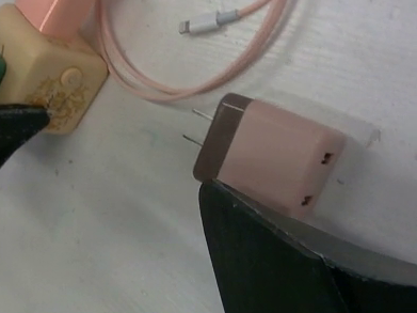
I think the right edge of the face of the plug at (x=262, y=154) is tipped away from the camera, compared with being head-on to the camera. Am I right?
no
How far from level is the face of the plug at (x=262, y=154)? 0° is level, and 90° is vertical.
4 deg
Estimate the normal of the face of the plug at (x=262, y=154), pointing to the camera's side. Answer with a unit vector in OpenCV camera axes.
[-0.44, -0.02, -0.90]
